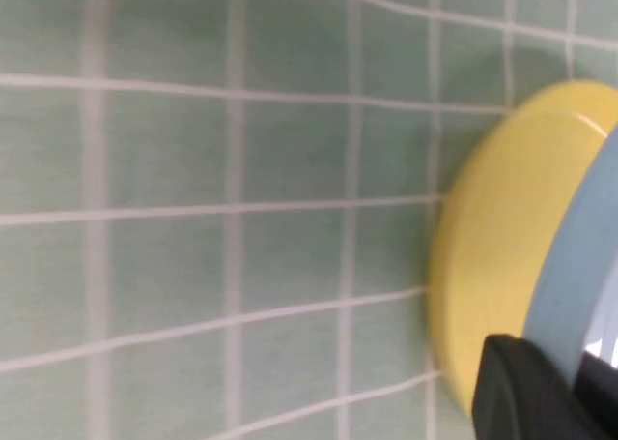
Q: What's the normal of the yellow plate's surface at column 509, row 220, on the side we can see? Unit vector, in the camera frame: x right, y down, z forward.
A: x=0.47, y=0.03, z=-0.88
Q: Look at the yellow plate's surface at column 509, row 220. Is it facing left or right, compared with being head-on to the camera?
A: Right.
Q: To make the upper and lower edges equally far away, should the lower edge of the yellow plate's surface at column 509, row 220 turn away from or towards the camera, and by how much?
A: Turn it 2° towards the camera.
